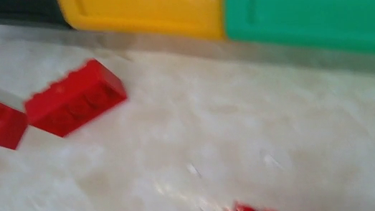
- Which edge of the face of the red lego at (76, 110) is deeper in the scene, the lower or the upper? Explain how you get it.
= Normal (right, down, forward): [0.35, 0.78, -0.52]
Result: Lower
